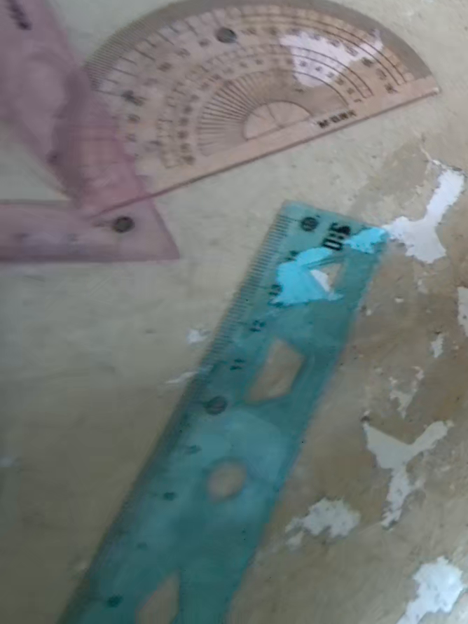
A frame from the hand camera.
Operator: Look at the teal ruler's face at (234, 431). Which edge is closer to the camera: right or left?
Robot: Right.
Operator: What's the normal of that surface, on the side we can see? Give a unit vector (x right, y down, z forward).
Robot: (-0.28, -0.15, -0.95)
